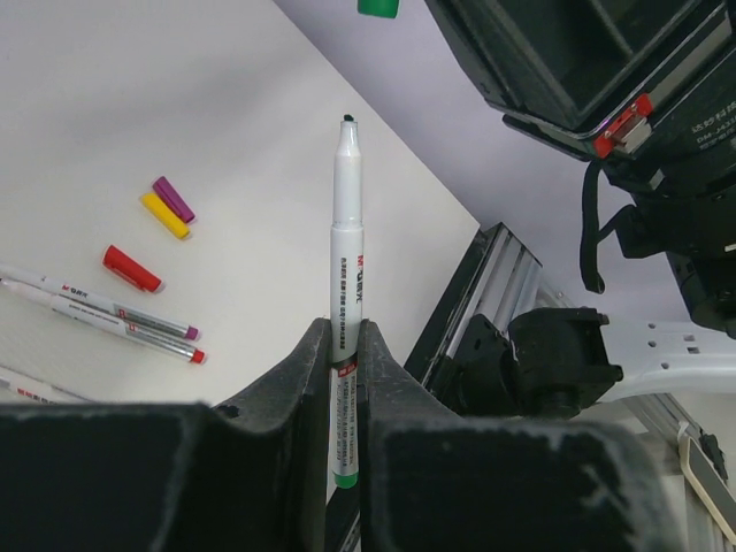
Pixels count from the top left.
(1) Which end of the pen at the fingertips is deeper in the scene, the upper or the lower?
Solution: Lower.
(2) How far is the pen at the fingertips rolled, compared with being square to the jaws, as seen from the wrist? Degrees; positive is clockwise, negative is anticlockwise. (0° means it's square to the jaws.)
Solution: 3
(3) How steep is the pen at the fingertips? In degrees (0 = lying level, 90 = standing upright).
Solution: 41 deg.
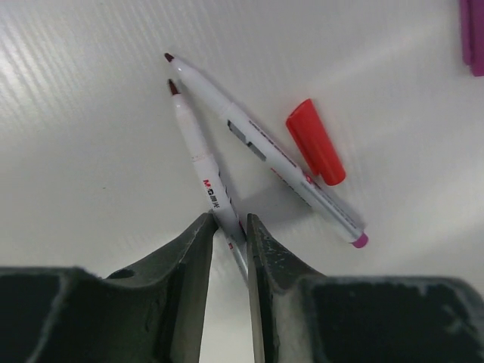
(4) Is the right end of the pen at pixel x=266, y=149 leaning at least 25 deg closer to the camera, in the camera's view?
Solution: No.
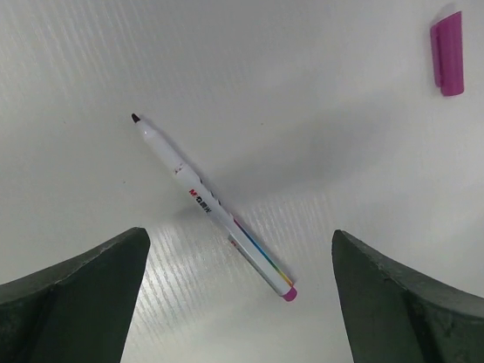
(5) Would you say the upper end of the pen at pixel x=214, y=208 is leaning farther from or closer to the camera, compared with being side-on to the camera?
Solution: Closer.
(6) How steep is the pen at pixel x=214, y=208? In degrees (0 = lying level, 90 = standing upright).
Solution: 1 deg.
